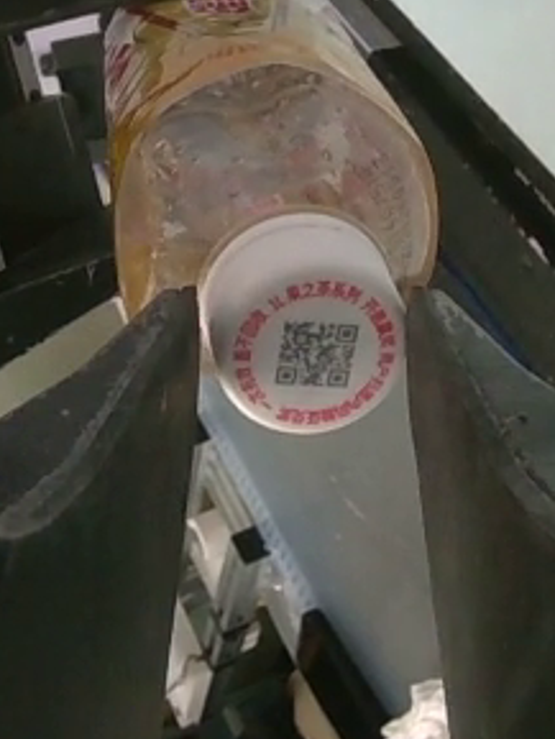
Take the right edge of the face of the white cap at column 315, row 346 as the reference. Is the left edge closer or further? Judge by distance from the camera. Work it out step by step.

Normal (right, down, forward): [0.10, 0.55, -0.83]
Result: closer

